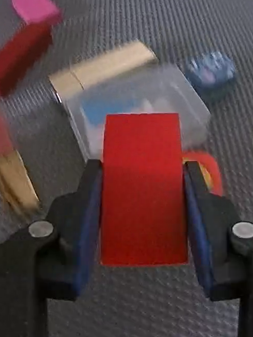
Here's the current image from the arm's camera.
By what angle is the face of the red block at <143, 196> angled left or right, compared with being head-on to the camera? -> 1 deg left
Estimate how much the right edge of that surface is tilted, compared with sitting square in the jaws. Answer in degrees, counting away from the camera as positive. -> -1
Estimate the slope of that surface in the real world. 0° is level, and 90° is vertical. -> 7 deg
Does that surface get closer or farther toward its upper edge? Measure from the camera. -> farther
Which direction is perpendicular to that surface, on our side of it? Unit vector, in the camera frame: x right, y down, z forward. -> [-0.06, -0.31, -0.95]
